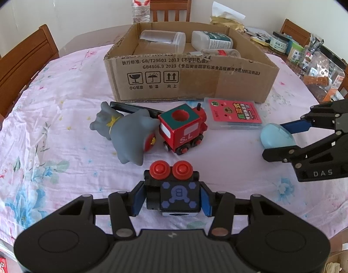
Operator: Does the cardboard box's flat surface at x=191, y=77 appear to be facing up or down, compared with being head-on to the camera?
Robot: Down
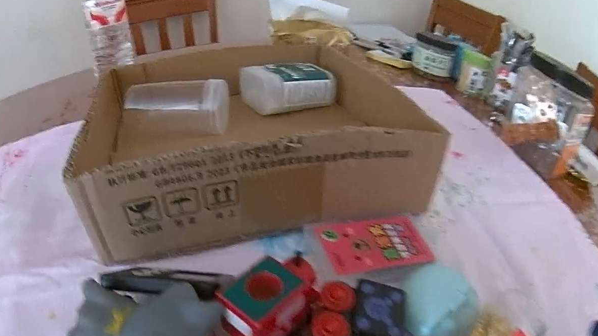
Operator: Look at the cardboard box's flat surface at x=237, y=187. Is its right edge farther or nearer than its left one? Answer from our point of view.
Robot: Farther
